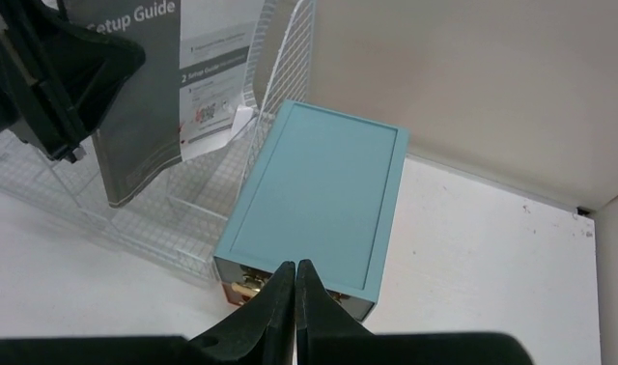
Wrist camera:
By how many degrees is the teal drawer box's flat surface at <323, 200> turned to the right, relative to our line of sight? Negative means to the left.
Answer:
7
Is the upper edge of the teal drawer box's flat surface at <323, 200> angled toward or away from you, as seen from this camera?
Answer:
Away from me.
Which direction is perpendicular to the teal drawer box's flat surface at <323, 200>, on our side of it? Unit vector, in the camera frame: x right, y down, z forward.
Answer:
[0.07, -0.59, -0.80]
